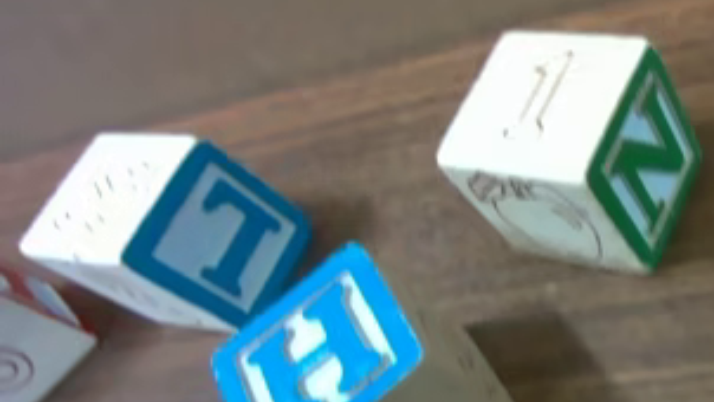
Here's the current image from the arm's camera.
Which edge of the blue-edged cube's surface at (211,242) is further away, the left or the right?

Right.

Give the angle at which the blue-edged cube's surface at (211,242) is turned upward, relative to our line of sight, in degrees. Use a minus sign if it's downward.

-3

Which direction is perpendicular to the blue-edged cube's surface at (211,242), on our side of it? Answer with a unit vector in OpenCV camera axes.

[0.65, 0.02, -0.76]

